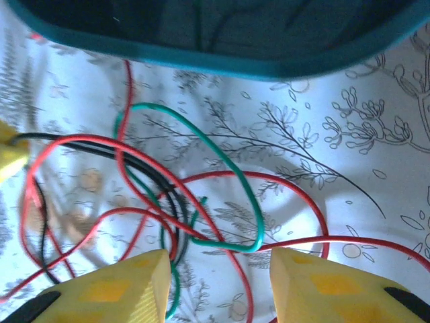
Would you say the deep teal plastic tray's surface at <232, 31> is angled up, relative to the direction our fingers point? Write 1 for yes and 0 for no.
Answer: 1
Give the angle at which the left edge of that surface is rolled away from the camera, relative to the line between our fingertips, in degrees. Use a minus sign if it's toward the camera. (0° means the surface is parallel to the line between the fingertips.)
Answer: 18
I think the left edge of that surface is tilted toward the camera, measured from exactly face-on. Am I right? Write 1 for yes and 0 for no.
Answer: 0
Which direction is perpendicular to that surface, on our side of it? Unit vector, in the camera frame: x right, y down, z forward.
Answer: (-0.31, 0.12, -0.94)
